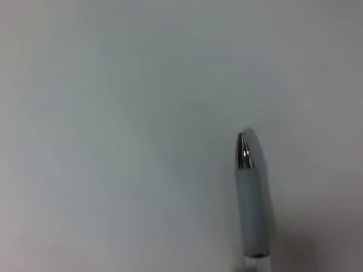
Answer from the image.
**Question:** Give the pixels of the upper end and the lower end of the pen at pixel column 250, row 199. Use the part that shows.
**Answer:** column 241, row 132 and column 260, row 271

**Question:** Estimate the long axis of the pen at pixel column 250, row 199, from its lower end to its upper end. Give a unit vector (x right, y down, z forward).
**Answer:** x=-0.12, y=-0.99, z=0.01

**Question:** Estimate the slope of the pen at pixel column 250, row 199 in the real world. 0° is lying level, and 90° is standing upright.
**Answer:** 4°

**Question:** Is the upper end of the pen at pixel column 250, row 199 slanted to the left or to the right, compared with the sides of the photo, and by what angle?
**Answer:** To the left by 8°

